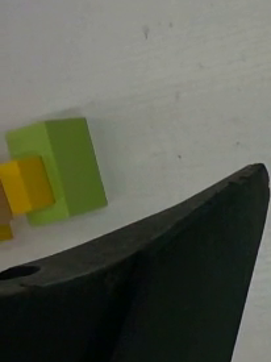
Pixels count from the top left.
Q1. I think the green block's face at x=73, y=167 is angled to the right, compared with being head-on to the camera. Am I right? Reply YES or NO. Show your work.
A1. Normal (right, down, forward): [0.69, -0.19, -0.69]
Result: YES

